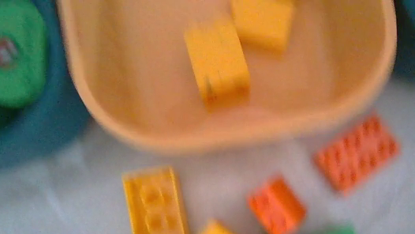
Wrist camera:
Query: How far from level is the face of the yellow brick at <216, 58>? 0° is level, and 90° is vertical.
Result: 2 degrees
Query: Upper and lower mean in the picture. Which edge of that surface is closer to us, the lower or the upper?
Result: lower
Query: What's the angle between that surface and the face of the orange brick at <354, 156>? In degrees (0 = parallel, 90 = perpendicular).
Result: 2 degrees
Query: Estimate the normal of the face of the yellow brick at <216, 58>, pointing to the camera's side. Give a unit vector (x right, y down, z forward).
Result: [-0.06, -0.26, -0.96]
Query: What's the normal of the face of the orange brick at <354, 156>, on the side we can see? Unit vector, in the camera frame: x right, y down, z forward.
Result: [-0.10, -0.27, -0.96]
